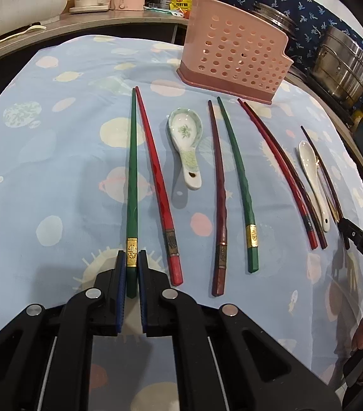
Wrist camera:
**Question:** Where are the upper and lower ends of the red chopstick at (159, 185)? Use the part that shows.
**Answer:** (136, 86) and (177, 285)

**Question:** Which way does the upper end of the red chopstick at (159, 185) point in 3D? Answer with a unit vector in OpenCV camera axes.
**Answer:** (-0.21, -0.89, 0.41)

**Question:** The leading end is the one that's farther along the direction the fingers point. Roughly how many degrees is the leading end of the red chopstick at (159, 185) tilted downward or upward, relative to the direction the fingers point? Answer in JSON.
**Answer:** {"direction": "up", "degrees": 48}

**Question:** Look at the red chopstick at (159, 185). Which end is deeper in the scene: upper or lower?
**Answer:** upper

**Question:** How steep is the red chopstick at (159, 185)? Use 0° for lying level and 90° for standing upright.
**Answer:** 1°

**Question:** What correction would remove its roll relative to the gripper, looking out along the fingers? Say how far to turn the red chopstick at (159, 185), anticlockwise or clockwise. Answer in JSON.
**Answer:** {"turn": "clockwise", "degrees": 8}

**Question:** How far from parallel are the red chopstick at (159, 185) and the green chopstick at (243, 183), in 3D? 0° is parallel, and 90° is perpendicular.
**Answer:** 13°

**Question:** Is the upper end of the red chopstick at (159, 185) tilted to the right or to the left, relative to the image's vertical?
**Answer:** left

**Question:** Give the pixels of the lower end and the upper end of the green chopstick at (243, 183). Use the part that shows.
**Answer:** (253, 272) and (218, 96)

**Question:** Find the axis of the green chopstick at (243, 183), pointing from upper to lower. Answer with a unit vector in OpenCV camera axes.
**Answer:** (-0.01, 0.88, -0.47)

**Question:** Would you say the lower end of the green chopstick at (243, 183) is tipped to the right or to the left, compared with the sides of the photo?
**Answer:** right

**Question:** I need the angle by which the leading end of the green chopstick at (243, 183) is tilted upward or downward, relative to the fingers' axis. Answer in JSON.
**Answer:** {"direction": "up", "degrees": 48}

